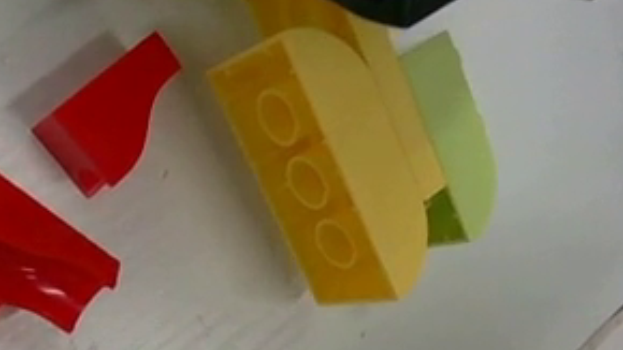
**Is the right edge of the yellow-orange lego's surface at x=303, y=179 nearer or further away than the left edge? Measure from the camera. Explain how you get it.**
Normal (right, down, forward): (-0.65, 0.39, -0.65)
Result: nearer

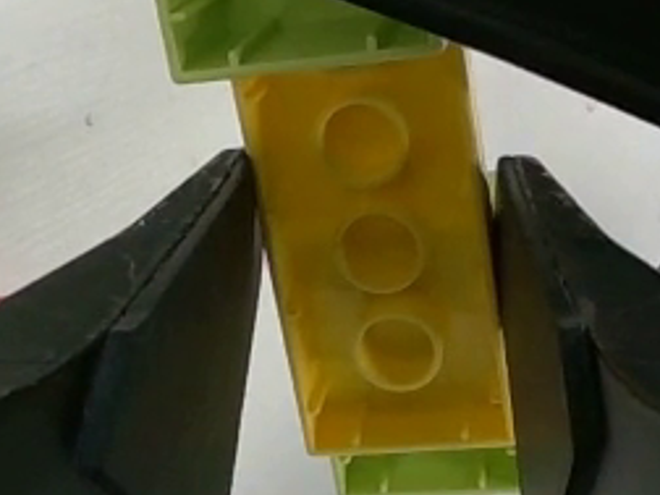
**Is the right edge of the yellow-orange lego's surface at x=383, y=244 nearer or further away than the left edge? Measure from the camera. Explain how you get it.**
Normal (right, down, forward): (-0.19, 0.36, -0.92)
Result: nearer

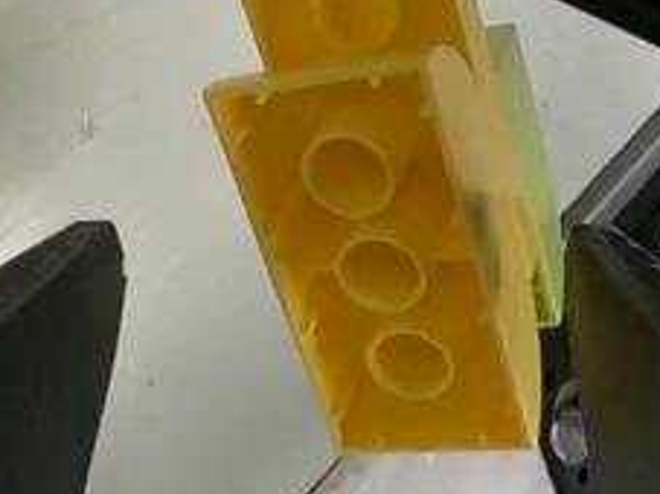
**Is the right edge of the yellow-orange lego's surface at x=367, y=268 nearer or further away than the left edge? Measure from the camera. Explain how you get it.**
Normal (right, down, forward): (-0.28, 0.52, -0.81)
Result: nearer

